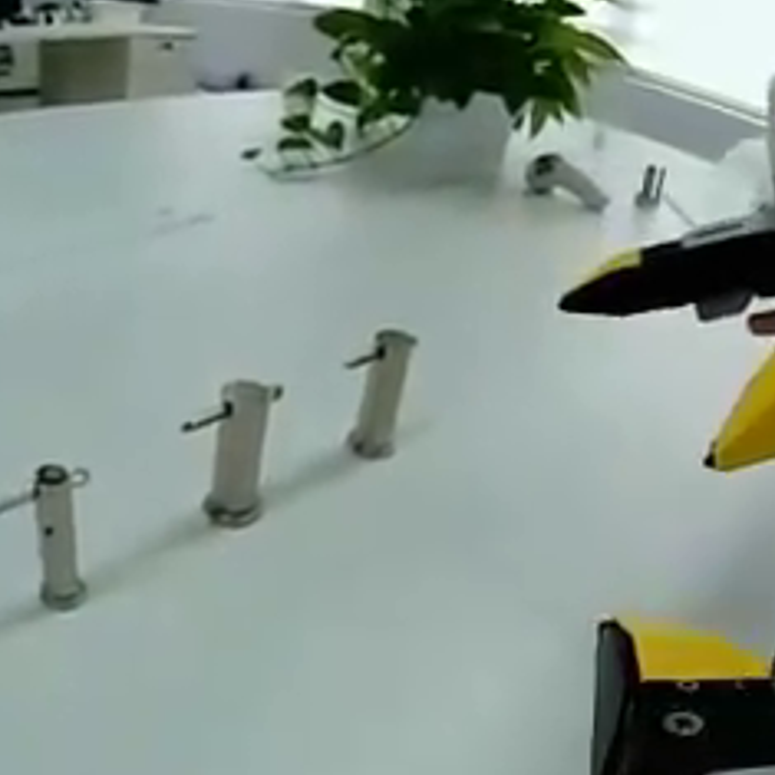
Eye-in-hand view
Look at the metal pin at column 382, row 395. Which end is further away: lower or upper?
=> the lower end
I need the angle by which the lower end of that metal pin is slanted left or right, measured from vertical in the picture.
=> left by 10 degrees
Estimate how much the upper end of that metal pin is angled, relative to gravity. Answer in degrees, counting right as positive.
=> -2
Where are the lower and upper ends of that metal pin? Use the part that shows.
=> column 369, row 458 and column 393, row 331
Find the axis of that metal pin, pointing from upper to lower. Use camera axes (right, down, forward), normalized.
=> [-0.15, 0.84, 0.53]
